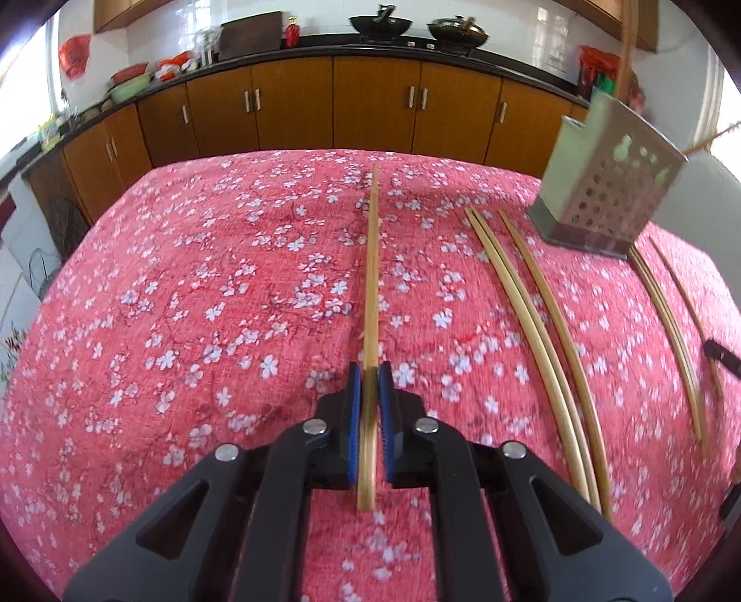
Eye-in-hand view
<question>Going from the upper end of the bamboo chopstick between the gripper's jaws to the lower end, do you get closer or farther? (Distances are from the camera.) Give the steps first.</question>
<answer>Ends: lower (367, 511); upper (374, 165)
Axis, upper to lower (right, down, forward): [-0.02, 0.77, -0.64]
Result: closer</answer>
